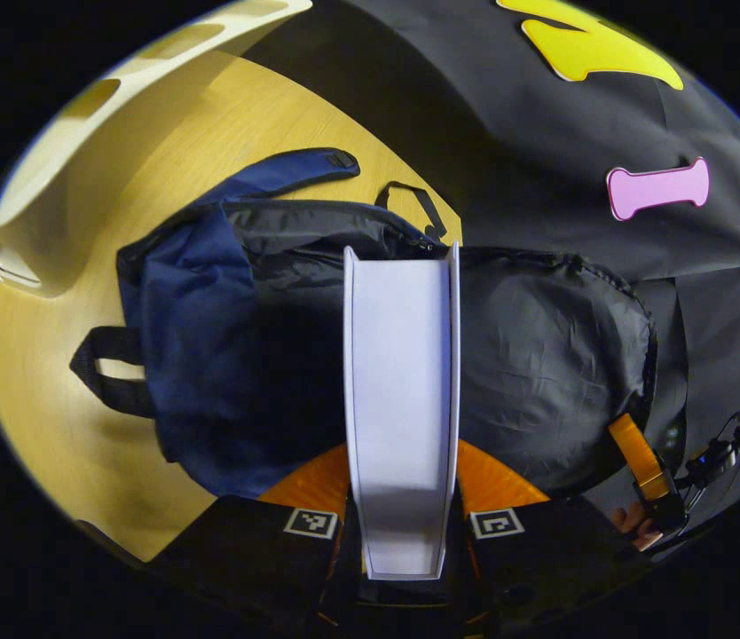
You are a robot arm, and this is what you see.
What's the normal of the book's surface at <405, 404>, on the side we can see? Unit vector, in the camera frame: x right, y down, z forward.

(-0.13, -0.08, -0.99)

